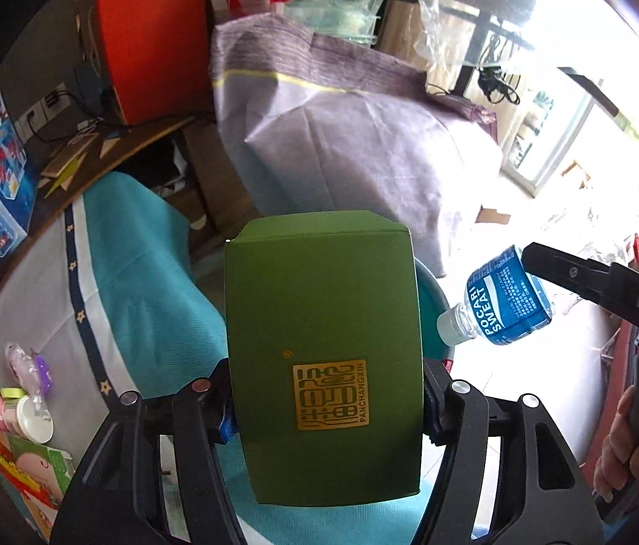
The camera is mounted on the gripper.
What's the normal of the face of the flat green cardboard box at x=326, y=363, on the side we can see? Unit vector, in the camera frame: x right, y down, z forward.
x=0.01, y=-0.15, z=-0.99
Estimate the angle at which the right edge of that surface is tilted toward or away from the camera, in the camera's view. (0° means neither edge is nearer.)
Away by 2°.
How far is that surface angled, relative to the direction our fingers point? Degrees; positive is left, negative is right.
-1
